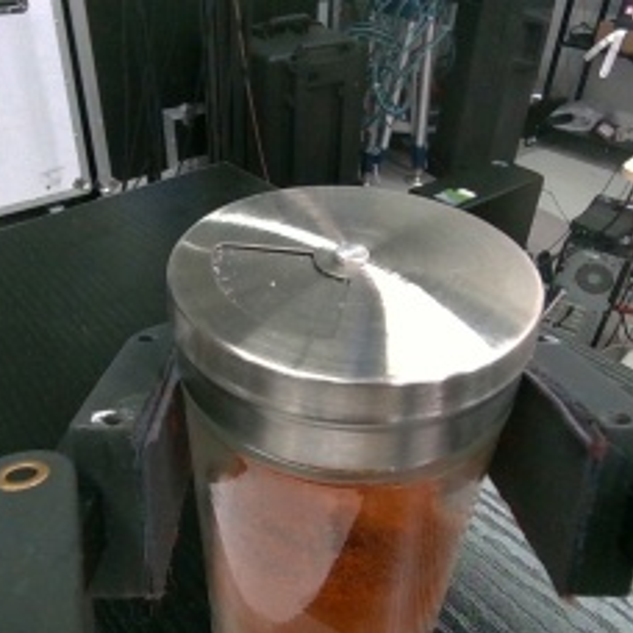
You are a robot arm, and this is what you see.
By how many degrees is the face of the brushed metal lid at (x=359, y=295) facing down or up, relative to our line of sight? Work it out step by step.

Normal (right, down, forward): x=0.06, y=-0.79, z=-0.61
Result: 55 degrees up

